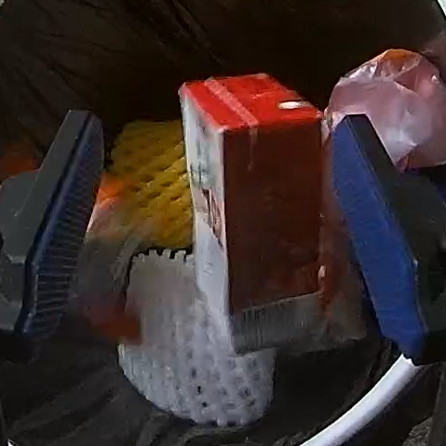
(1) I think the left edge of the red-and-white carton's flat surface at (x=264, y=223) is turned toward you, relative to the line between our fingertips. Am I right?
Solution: Yes
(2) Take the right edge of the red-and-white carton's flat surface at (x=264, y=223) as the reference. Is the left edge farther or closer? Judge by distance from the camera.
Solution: Closer
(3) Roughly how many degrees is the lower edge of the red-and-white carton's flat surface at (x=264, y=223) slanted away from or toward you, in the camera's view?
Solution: Away by 31°
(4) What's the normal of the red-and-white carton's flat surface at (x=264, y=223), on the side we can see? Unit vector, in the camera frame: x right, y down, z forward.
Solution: [0.28, 0.49, -0.83]
